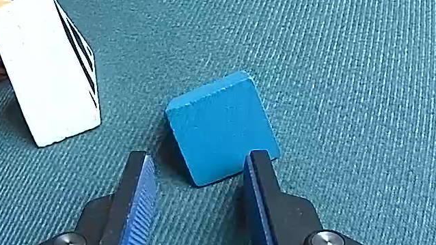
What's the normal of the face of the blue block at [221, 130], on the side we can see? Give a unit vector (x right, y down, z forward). x=-0.01, y=0.21, z=-0.98
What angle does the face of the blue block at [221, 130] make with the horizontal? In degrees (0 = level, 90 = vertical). 45°
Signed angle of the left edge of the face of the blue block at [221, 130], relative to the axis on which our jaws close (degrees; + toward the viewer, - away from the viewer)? -3
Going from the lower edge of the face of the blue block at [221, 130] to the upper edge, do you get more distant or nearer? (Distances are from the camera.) Nearer
